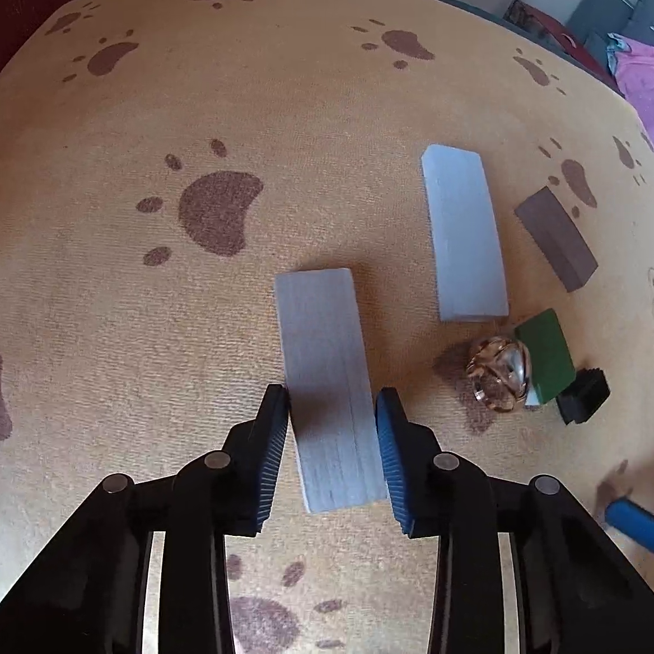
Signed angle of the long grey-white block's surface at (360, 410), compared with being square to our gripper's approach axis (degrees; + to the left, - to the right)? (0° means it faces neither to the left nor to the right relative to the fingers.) -6
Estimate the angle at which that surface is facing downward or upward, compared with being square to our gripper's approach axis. 31 degrees up
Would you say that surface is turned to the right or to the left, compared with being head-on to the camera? right
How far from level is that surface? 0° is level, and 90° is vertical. 4 degrees
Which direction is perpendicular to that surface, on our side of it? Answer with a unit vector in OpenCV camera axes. [0.10, -0.21, -0.97]
